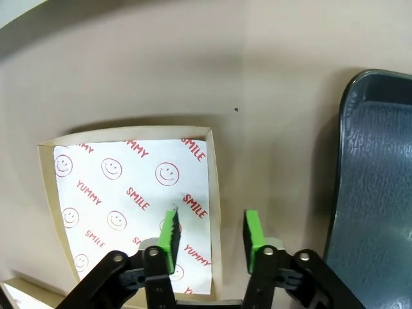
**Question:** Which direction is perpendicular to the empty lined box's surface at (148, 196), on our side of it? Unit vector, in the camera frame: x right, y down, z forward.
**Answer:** (-0.11, 0.19, -0.98)

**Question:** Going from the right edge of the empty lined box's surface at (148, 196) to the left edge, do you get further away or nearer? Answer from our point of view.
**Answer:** Further away

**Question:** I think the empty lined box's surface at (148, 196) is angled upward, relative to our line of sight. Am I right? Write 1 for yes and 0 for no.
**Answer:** 0

